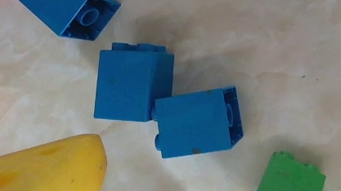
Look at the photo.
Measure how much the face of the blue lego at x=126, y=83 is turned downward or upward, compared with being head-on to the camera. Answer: 0°
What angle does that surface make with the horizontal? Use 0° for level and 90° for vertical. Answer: 2°
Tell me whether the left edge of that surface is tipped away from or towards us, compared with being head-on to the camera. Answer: away
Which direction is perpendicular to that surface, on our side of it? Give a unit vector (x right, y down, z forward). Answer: [-0.39, 0.05, -0.92]
